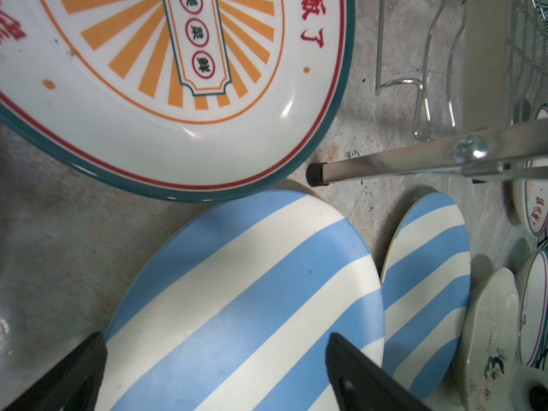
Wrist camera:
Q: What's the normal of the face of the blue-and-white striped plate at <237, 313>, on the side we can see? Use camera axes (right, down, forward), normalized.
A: x=0.65, y=0.05, z=-0.76
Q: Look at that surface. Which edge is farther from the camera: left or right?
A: the right edge
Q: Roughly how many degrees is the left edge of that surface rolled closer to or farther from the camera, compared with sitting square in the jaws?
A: 26 degrees closer to the camera
